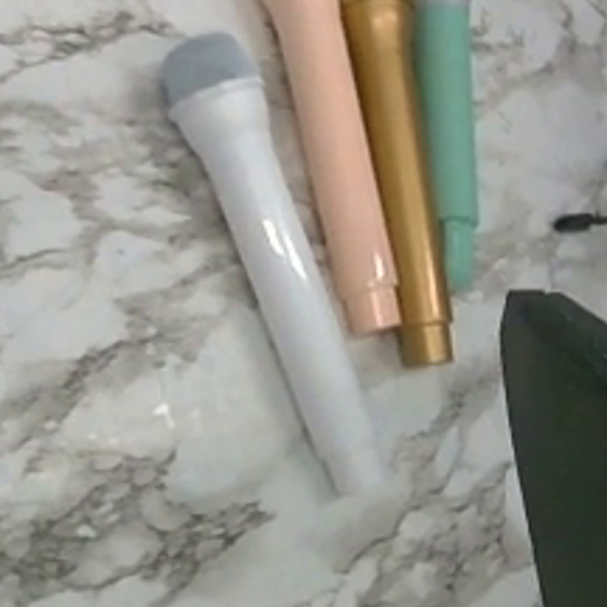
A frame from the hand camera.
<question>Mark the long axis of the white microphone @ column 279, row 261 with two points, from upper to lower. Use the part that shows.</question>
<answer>column 197, row 37 and column 363, row 491</answer>
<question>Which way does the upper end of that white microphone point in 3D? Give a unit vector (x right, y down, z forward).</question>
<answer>x=-0.34, y=-0.94, z=-0.01</answer>
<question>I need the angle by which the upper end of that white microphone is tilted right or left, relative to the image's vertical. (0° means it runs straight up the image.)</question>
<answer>20 deg left.</answer>
